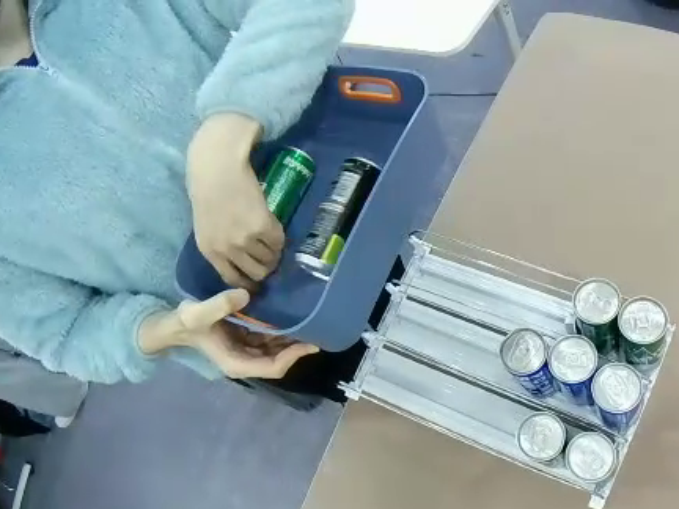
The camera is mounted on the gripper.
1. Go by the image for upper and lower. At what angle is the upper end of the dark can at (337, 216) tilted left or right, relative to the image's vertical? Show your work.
Ends: upper (365, 159); lower (311, 273)
Result: 25° right
